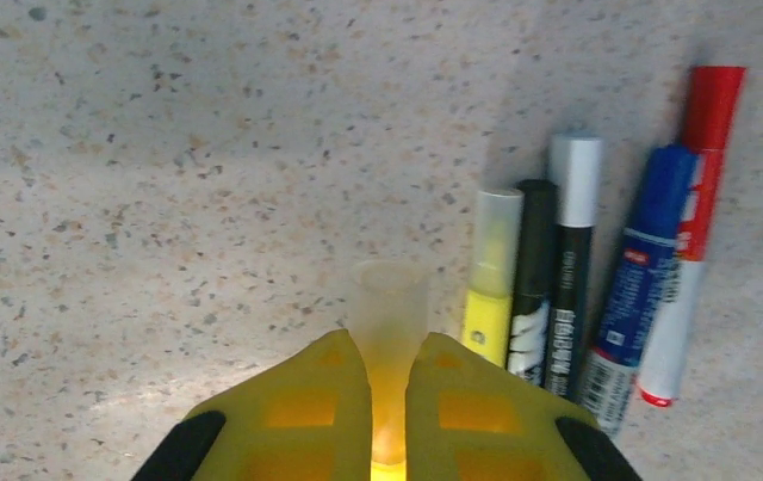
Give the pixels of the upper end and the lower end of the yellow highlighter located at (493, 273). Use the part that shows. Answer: (503, 188) and (482, 363)
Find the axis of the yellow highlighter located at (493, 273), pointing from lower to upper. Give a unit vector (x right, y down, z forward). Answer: (0.06, -0.95, -0.30)
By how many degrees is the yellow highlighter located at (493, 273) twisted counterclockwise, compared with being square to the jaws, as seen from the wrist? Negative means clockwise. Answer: -4
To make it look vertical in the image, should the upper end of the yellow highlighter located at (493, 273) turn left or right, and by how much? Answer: Turn it left by 7°.
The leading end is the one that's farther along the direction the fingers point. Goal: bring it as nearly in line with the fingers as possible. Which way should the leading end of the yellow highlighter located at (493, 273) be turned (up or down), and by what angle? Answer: Turn it down by 75°.
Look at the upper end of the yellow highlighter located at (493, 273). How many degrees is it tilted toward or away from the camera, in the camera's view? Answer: Toward by 21°.
